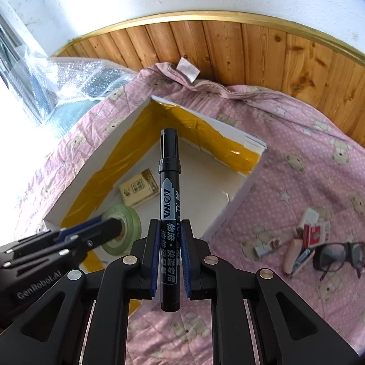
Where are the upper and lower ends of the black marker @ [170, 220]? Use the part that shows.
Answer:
[170, 128] and [169, 312]
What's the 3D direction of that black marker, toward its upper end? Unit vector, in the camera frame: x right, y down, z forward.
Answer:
(-0.02, -0.96, 0.28)
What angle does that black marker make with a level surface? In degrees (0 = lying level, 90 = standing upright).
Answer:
10°
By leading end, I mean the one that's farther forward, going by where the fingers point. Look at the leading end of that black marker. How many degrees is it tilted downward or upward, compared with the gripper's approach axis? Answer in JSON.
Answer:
{"direction": "up", "degrees": 57}
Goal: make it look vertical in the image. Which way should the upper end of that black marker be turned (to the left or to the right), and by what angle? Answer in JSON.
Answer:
{"turn": "none", "degrees": 0}
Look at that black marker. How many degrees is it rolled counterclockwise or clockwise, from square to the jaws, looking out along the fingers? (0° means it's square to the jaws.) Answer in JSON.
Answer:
{"direction": "none", "degrees": 0}
